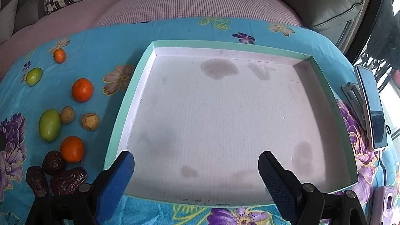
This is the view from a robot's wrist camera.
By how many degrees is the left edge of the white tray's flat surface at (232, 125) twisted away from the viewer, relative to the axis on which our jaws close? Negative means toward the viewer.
1

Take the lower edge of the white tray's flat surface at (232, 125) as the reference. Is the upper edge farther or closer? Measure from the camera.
farther

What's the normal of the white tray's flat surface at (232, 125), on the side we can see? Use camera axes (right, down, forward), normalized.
(0.01, -0.54, -0.84)

